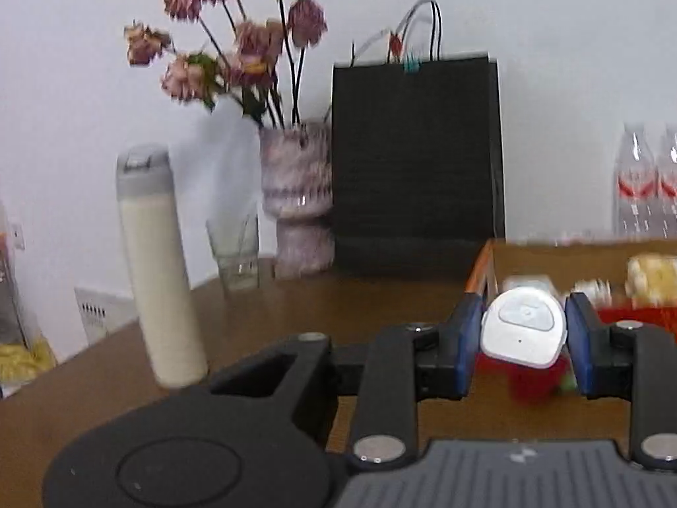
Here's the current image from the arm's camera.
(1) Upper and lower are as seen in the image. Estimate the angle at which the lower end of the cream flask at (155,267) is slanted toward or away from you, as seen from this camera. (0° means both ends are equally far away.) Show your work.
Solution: Ends: lower (185,386); upper (140,145)
Axis, upper to lower (right, down, forward): x=0.09, y=0.96, z=0.28
Result: away by 16 degrees
